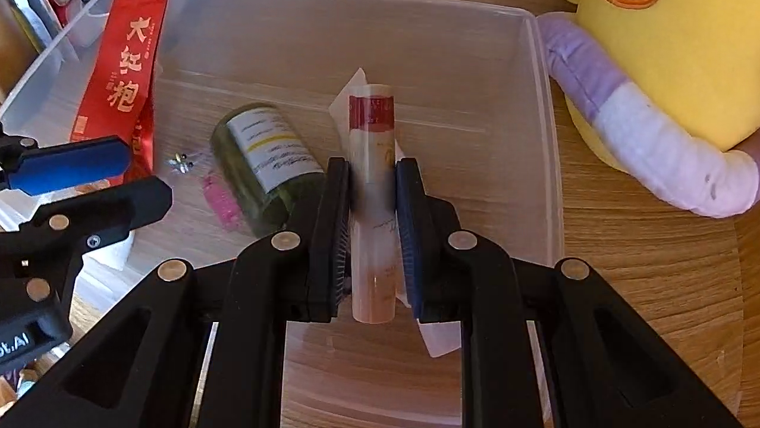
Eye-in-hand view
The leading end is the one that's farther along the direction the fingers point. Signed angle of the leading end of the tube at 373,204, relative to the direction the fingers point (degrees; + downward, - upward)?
-52
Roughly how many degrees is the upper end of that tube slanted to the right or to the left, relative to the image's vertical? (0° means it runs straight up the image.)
1 degree left
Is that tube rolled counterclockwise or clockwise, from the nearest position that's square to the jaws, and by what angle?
1 degree CCW
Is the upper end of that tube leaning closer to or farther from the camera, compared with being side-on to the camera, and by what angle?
4 degrees farther
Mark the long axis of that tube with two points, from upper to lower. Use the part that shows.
370,84 and 376,324
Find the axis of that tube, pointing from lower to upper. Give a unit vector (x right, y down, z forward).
(-0.03, -1.00, 0.03)
